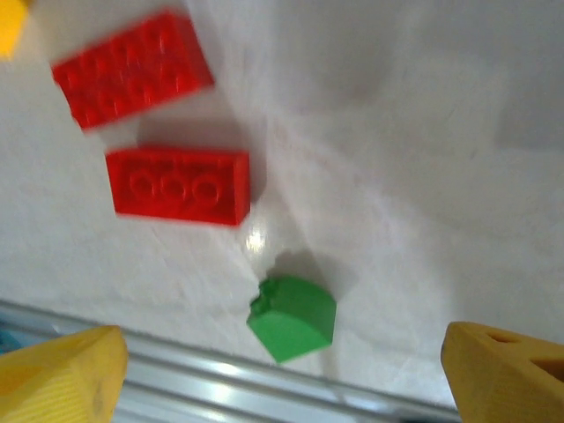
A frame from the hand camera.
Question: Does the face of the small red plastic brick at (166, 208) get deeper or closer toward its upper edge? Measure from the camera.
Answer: closer

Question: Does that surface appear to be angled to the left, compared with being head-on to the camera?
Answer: yes

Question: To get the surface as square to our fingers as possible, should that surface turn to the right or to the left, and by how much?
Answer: turn it 12° to the right

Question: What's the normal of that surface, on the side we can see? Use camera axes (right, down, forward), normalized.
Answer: (-0.21, 0.29, -0.94)

